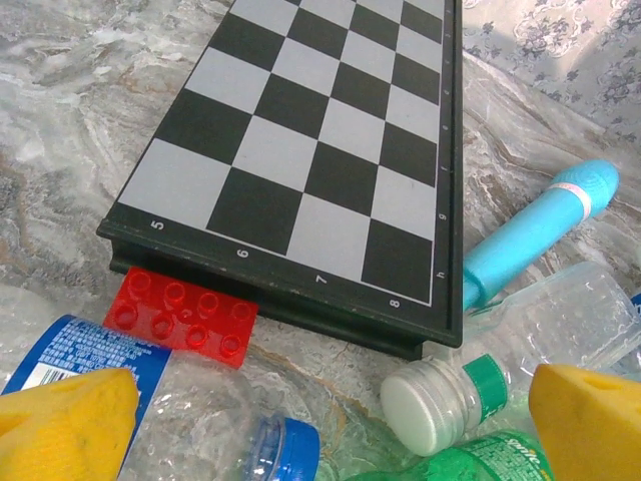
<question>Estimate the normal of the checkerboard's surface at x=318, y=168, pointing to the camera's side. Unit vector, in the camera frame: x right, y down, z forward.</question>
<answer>x=0.32, y=-0.44, z=-0.84</answer>
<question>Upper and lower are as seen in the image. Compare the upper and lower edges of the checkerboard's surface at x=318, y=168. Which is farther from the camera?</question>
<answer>The upper edge</answer>
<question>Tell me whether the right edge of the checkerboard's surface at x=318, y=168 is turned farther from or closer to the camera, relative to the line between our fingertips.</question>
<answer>Farther from the camera</answer>
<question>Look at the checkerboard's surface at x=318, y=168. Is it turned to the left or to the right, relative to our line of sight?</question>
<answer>To the right</answer>
